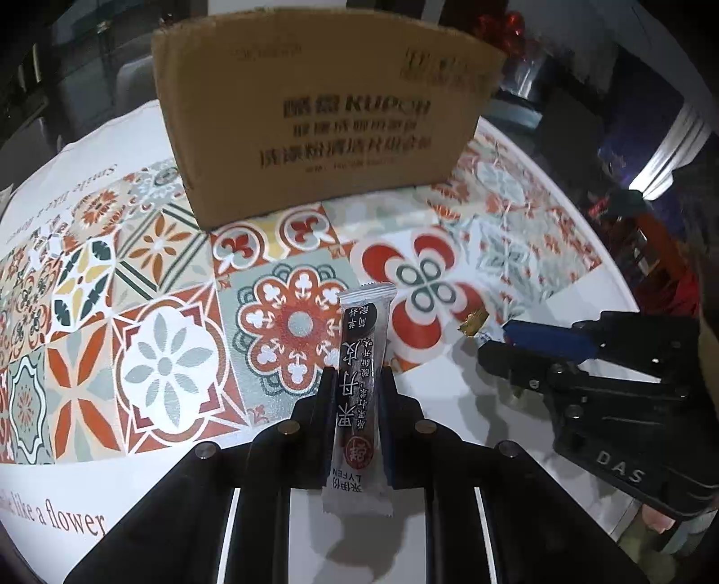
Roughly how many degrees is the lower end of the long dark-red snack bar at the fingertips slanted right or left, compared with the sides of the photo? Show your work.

Ends: lower 353,515; upper 364,284
Result: left by 3 degrees

